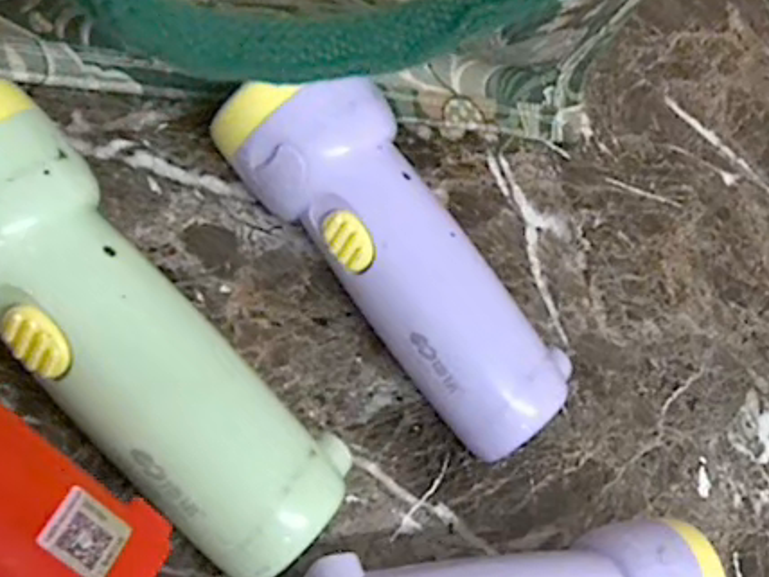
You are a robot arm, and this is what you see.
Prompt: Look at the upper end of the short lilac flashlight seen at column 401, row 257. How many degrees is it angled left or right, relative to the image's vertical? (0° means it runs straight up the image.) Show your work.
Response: Ends: upper column 260, row 70; lower column 535, row 435
Result: Left by 37°.

